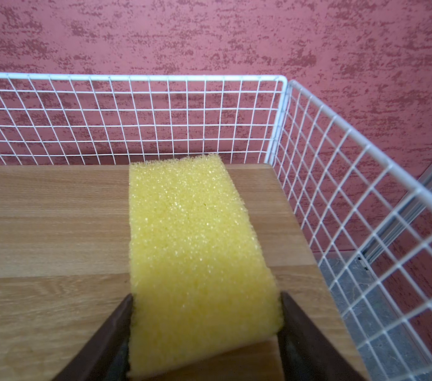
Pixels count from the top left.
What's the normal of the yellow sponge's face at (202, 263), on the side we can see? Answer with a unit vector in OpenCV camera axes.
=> (0.04, -0.66, -0.75)
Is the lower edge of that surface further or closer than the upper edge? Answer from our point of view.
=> closer
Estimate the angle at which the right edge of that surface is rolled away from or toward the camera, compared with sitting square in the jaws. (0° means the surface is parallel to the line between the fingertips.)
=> 1° toward
